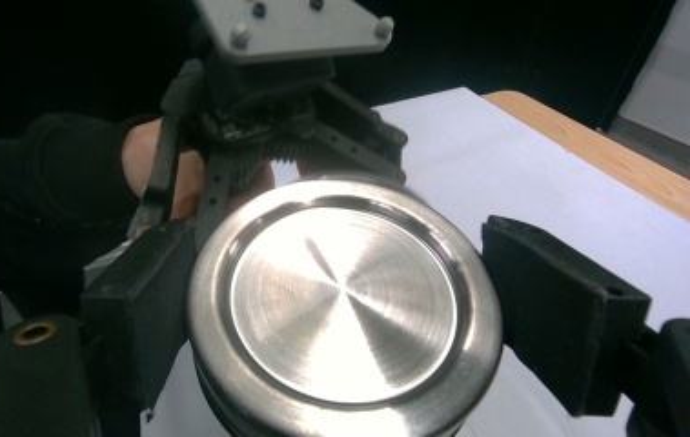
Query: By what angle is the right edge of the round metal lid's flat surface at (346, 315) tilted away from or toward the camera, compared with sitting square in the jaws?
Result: 2° away
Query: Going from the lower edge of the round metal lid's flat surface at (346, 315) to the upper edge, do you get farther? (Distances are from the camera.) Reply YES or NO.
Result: YES
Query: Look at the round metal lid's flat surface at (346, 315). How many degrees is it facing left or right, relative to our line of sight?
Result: 8° right
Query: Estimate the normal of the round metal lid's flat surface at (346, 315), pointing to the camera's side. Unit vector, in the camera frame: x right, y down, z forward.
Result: (0.12, -0.58, -0.80)
